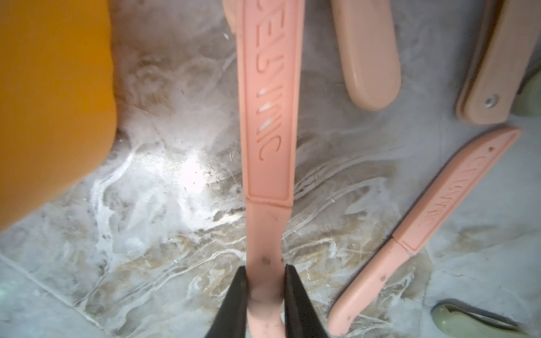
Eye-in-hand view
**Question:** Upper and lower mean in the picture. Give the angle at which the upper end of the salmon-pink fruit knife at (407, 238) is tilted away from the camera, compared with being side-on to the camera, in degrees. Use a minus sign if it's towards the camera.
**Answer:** -12

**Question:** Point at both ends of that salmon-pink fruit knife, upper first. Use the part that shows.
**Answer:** (505, 124) and (328, 331)

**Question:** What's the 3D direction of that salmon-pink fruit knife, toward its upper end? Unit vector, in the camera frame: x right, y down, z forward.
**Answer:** x=0.48, y=-0.83, z=-0.27

